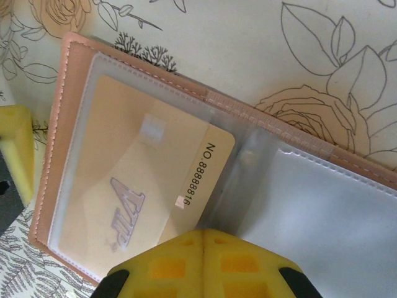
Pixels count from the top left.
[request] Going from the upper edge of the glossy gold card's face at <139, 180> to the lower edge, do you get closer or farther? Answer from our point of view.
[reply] farther
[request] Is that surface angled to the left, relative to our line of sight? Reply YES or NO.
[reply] YES
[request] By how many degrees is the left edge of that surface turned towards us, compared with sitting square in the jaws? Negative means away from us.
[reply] -18
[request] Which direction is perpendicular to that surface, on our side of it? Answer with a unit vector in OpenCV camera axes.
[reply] [-0.31, 0.19, -0.93]
